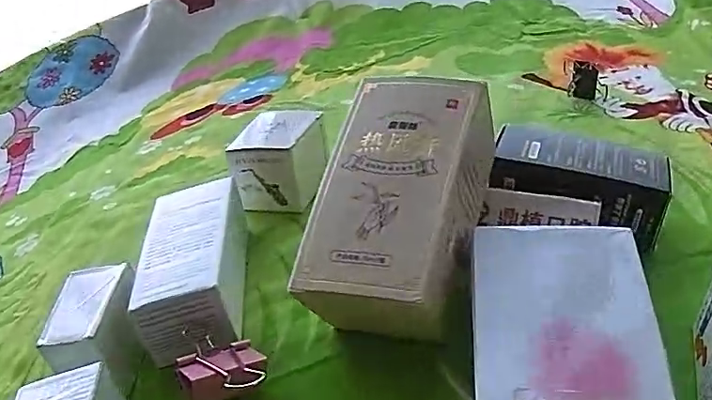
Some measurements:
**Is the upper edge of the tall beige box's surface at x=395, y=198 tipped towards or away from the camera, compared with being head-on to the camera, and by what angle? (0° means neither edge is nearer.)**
29 deg away from the camera

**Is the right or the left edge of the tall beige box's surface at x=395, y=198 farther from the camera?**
The left edge

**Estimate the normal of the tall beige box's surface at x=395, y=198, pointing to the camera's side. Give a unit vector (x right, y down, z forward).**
[-0.29, -0.47, -0.83]

